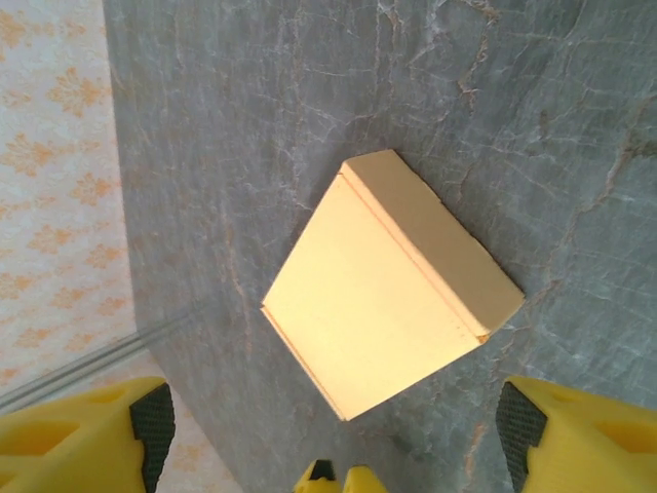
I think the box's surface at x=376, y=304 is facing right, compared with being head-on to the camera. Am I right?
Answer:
No.
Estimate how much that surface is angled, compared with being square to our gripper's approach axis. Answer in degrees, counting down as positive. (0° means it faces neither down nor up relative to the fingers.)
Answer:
2
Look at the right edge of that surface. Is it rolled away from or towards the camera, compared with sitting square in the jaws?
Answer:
Towards the camera.
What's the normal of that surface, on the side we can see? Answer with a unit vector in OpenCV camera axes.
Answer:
(-0.71, 0.34, -0.61)
